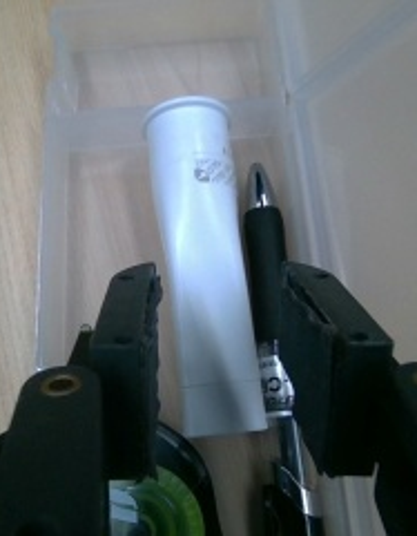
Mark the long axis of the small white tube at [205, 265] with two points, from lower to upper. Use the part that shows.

[224, 433] and [186, 97]

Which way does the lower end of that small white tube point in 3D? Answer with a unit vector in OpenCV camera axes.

(0.11, 0.97, -0.23)

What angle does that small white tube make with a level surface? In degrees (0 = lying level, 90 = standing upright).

4°

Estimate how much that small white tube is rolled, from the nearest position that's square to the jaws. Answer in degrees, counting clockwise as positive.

-7

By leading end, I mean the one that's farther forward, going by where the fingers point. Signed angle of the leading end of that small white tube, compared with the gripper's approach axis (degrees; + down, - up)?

-58

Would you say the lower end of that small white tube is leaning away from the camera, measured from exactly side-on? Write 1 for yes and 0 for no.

0

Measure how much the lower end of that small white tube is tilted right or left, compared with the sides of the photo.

Right by 6°

